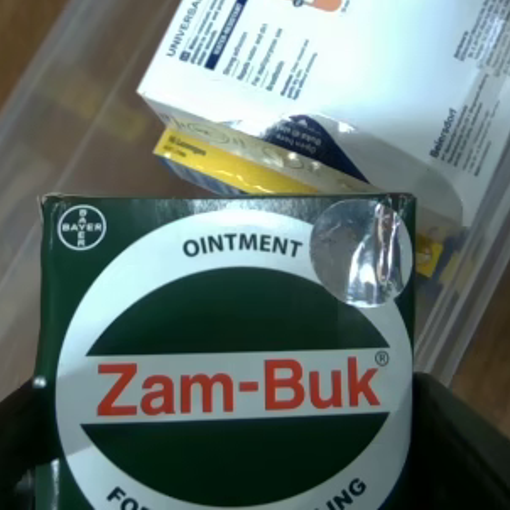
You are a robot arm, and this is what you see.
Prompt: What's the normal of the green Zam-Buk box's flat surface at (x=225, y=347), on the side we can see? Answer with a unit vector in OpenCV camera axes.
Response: (0.12, -0.05, -0.99)

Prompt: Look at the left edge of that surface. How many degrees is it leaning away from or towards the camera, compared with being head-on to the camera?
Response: Towards by 4°.

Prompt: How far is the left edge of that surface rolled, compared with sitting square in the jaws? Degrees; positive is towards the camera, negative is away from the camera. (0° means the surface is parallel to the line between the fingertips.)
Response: 5

